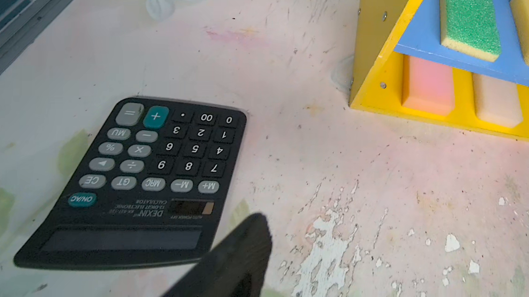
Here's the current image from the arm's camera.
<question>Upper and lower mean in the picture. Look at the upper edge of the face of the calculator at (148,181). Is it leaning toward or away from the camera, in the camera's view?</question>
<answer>away</answer>
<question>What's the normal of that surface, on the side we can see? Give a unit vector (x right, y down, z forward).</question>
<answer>x=0.06, y=-0.46, z=-0.89</answer>
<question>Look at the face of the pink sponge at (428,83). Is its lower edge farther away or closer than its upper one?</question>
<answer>closer</answer>
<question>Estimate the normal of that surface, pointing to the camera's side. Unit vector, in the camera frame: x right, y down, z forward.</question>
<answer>x=0.00, y=-0.33, z=-0.95</answer>
